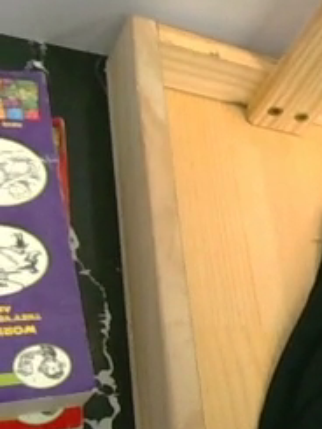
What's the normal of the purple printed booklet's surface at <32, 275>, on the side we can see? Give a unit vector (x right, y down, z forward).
x=0.31, y=-0.50, z=-0.81
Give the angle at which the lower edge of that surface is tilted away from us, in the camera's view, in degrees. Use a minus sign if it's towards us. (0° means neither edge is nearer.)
-27
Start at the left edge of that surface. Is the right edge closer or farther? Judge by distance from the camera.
Farther.
